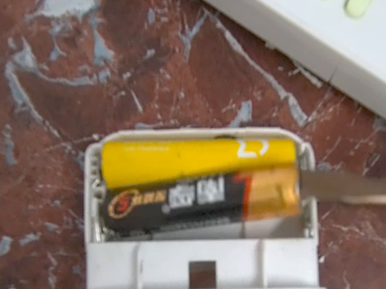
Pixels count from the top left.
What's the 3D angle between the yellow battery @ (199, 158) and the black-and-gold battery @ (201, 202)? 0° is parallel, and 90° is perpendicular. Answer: 4 degrees
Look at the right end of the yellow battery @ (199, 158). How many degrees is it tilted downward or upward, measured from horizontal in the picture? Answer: 5 degrees up
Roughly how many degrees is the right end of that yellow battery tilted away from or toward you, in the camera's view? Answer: 3 degrees toward
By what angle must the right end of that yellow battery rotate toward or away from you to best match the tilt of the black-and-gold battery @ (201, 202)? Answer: turn it 3 degrees toward me
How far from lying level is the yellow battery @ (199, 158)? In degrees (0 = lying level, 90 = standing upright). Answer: 4 degrees
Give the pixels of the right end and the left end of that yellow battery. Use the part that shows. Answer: (296, 149) and (101, 167)
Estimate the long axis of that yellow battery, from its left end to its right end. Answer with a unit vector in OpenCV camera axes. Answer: [0.99, -0.09, -0.05]
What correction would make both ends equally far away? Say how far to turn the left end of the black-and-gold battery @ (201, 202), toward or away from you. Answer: turn it 6 degrees toward me
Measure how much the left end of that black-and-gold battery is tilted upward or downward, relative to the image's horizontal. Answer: 8 degrees down
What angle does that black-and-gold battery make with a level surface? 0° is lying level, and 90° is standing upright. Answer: 8 degrees
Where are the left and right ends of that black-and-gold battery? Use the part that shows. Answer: (102, 216) and (299, 189)
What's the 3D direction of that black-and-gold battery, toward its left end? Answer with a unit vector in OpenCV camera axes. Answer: [-0.98, 0.14, 0.11]
